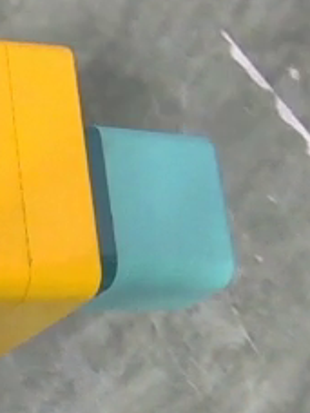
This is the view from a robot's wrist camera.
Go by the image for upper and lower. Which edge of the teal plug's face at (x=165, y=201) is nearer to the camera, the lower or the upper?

lower

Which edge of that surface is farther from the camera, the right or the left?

right

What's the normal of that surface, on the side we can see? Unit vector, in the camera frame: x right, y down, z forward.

(0.57, -0.36, -0.74)

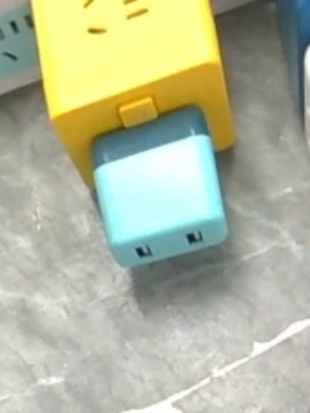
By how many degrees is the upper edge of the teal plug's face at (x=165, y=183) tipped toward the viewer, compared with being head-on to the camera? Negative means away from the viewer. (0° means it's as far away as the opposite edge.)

-22

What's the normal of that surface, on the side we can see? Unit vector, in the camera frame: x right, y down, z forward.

(-0.16, -0.35, -0.92)

